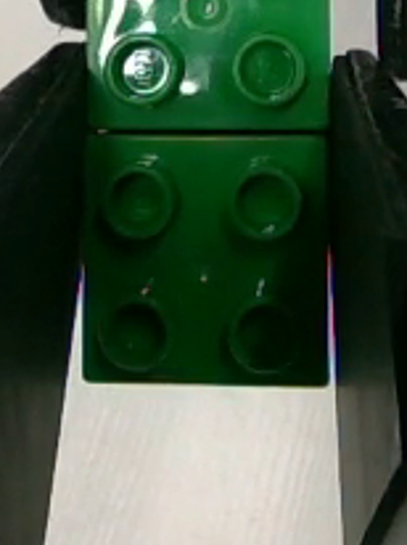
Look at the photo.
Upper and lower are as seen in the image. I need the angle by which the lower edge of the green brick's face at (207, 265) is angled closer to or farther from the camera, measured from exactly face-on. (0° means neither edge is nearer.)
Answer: Farther from the camera by 11 degrees.
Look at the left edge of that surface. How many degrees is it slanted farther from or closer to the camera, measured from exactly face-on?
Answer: Farther from the camera by 6 degrees.
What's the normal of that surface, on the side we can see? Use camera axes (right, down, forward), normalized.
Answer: [-0.11, 0.20, -0.97]
